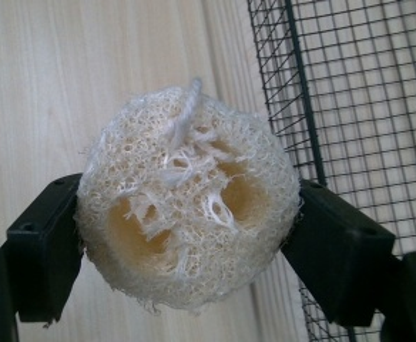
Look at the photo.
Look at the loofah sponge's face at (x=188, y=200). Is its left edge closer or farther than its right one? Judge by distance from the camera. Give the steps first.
Normal (right, down, forward): [0.21, 0.13, -0.97]
Result: Closer
